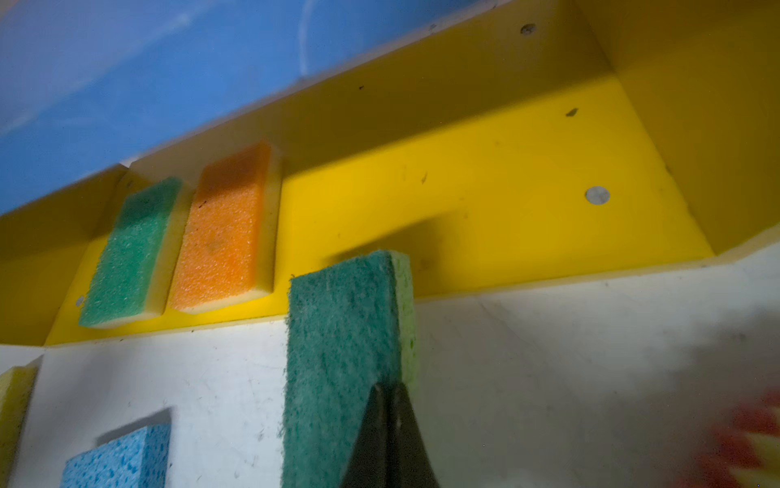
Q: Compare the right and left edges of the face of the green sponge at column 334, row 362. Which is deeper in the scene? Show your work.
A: Normal (right, down, forward): (-0.55, -0.25, -0.80)
Result: the left edge
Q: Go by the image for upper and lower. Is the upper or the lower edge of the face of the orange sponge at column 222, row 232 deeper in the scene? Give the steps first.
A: Normal (right, down, forward): (-0.33, -0.37, -0.87)
Result: the upper edge
